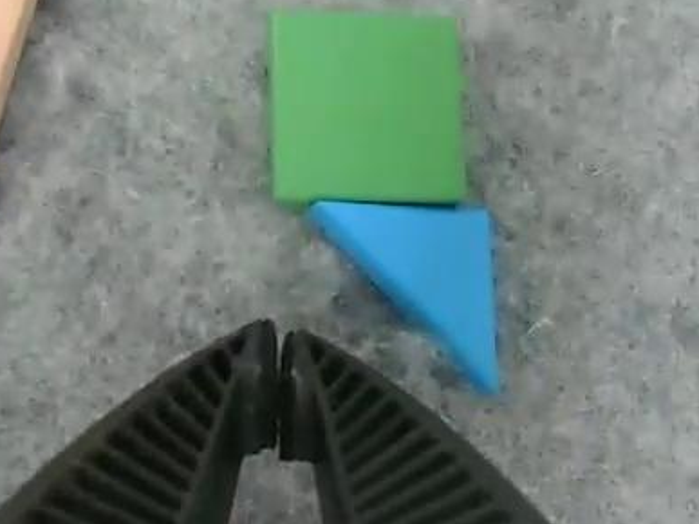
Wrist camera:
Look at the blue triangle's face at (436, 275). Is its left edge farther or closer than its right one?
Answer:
closer
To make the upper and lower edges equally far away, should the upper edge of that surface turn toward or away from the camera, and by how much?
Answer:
turn it 6 deg toward the camera
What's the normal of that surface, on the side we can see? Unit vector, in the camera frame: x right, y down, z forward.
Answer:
x=0.27, y=-0.10, z=-0.96
